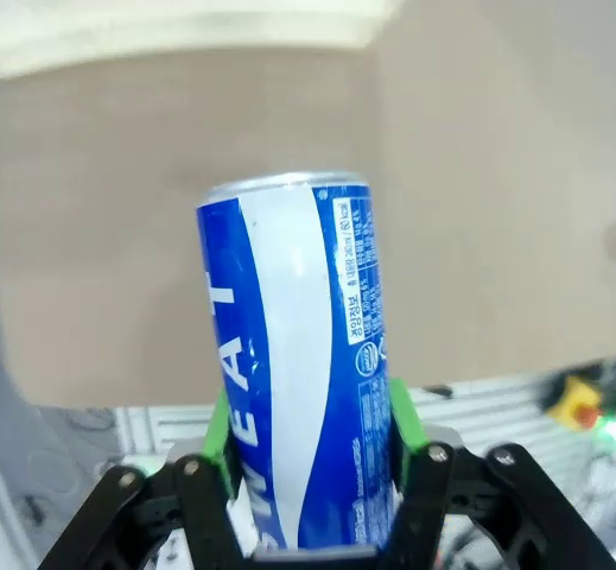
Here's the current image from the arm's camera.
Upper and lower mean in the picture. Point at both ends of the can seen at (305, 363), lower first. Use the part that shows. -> (322, 552) and (287, 173)
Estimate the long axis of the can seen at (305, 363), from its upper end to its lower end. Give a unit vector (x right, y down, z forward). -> [0.09, 0.99, 0.12]
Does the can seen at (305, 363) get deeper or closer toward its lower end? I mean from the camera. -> deeper
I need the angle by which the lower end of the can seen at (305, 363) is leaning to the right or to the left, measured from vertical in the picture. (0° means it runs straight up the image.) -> 5 degrees right
